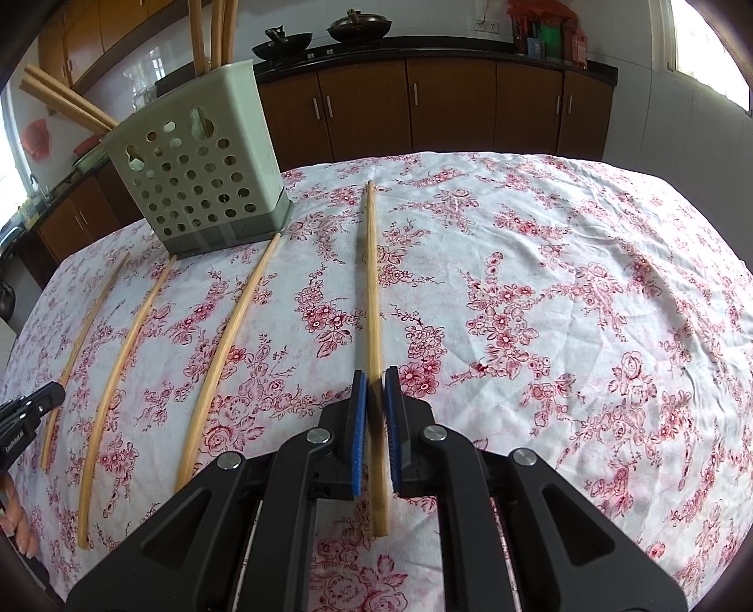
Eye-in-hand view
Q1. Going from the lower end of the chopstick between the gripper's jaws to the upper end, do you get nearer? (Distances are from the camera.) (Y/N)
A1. N

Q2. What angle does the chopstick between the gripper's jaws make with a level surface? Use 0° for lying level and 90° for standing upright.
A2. 1 deg

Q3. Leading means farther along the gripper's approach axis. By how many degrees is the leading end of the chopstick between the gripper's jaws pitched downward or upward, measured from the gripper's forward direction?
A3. up by 33 deg

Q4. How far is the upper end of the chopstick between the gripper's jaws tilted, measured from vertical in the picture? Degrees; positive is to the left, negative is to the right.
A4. 1

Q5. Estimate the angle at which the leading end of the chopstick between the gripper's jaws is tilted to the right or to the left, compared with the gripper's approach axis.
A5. left by 2 deg

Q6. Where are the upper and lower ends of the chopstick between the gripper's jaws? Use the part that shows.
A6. x=370, y=180 and x=379, y=536

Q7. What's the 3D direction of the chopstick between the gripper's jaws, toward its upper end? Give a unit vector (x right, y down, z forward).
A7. (-0.03, -0.75, 0.67)

